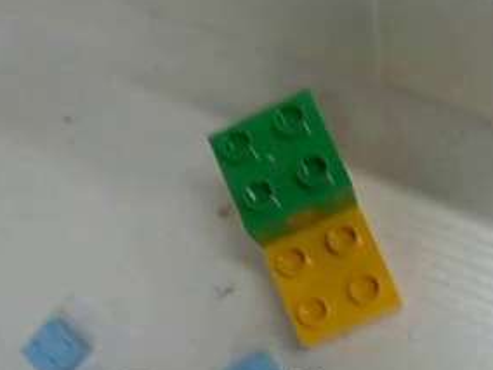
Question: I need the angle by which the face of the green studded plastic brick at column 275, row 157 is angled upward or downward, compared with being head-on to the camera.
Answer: Up by 17°

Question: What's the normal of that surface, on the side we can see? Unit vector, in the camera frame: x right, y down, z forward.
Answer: x=-0.20, y=-0.25, z=-0.95

